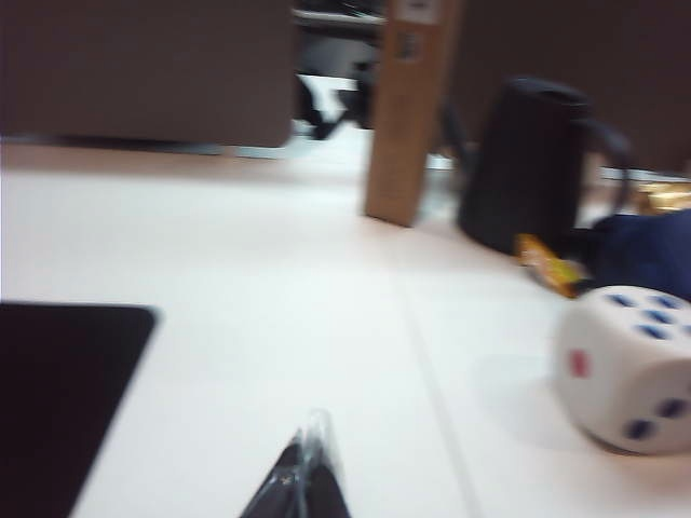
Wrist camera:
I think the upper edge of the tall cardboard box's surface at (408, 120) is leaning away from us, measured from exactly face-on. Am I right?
No.
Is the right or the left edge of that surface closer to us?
The right edge.
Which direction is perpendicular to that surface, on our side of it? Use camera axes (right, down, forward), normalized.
[-0.32, 0.45, -0.83]
